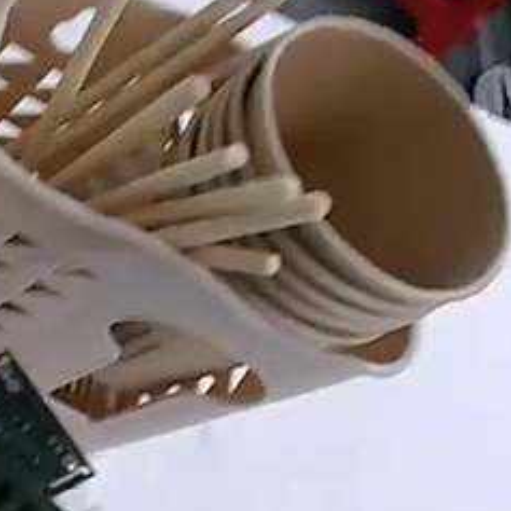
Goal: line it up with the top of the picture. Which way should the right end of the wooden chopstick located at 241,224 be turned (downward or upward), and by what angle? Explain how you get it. Ends: right 331,205; left 157,242
Result: Turn it 12 deg down.
